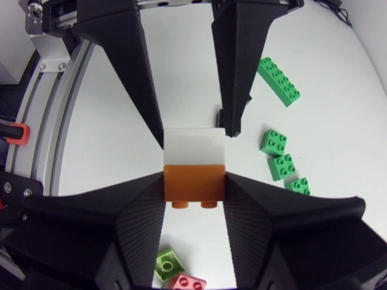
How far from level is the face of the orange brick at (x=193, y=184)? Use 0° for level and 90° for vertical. 17 deg.
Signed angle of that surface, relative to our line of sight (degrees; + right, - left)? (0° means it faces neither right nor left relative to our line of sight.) 1
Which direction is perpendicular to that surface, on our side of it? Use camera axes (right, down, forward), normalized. [0.02, -0.03, -1.00]
